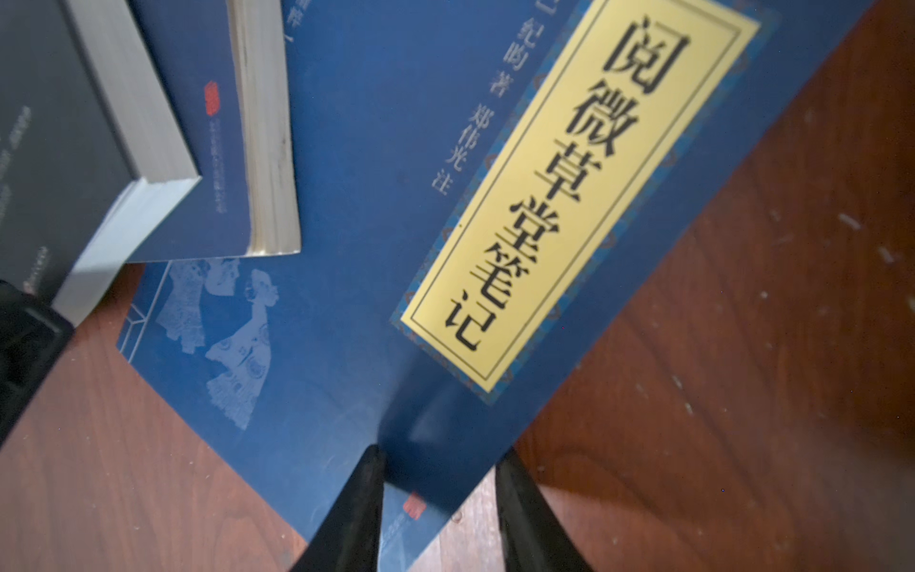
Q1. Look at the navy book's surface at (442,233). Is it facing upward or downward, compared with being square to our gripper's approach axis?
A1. upward

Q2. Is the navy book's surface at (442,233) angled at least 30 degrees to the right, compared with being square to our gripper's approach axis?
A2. no

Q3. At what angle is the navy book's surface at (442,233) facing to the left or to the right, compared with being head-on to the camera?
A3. 17 degrees to the left

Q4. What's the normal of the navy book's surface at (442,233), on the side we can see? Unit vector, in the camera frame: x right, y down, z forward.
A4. (-0.25, 0.12, -0.96)

